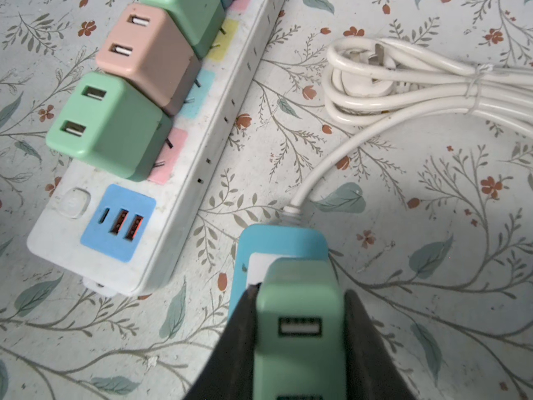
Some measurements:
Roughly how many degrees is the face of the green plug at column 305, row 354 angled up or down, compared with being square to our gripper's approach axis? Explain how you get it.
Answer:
Normal (right, down, forward): x=-0.14, y=0.01, z=-0.99
Fingers: x=0.09, y=-0.60, z=0.79
Result: 36 degrees up.
